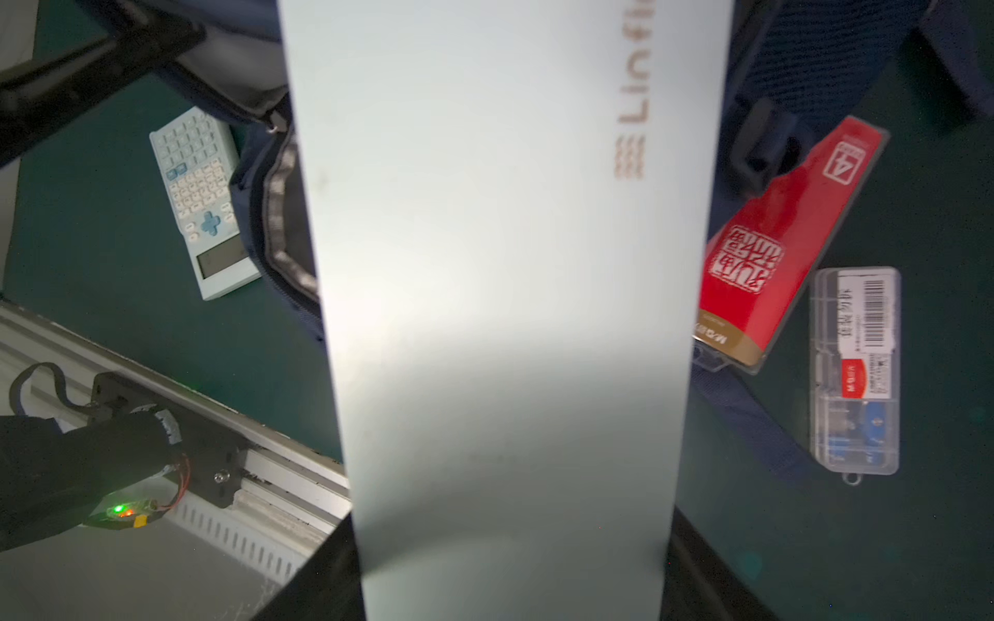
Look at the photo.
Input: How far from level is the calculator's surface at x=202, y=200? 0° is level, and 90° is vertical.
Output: 0°
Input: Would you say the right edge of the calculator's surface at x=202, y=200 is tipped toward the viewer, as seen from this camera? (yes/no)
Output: yes
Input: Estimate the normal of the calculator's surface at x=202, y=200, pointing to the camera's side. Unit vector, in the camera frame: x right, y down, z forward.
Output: [-0.23, 0.06, -0.97]
